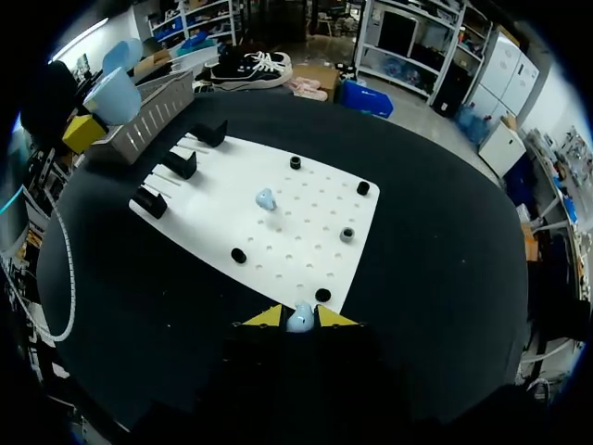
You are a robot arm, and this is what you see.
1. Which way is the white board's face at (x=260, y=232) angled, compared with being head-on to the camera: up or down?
up
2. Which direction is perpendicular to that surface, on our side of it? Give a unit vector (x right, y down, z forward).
[0.00, -0.45, -0.89]
